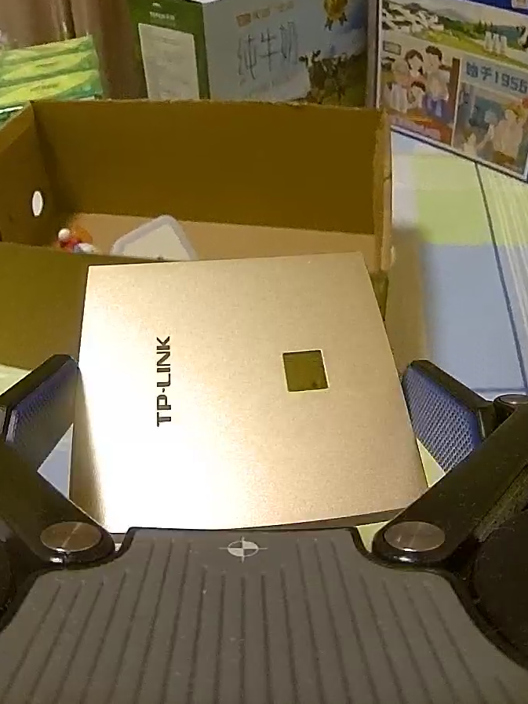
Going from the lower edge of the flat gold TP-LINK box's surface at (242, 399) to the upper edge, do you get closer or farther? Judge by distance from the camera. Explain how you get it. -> Normal (right, down, forward): (0.05, -0.52, -0.85)
Result: farther
